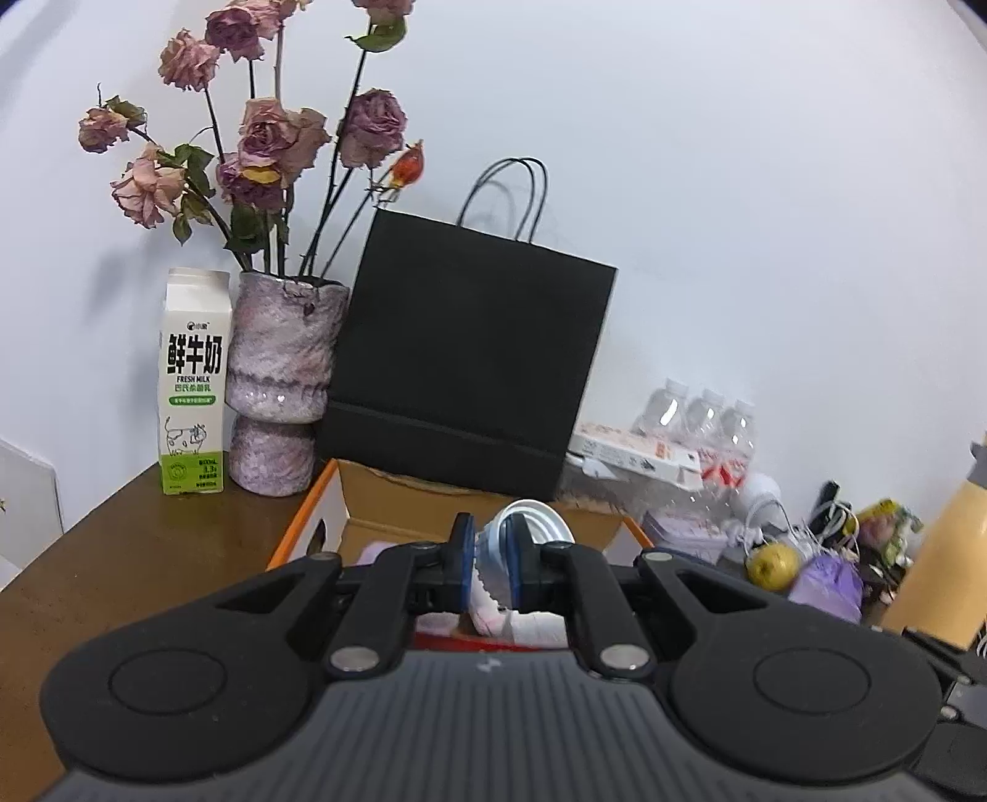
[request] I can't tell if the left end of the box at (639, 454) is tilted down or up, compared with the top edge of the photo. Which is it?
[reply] Up.
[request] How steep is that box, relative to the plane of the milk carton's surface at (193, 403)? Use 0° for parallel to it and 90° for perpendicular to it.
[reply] 64°.
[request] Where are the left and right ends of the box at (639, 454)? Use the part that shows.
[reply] (573, 433) and (705, 474)
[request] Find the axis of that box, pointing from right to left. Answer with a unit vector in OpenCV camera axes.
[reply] (-0.91, -0.28, 0.31)
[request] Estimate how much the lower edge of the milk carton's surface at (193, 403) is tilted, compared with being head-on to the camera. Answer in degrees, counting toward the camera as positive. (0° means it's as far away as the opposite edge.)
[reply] -18
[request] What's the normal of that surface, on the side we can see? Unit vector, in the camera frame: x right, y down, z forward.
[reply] (0.66, 0.31, -0.69)
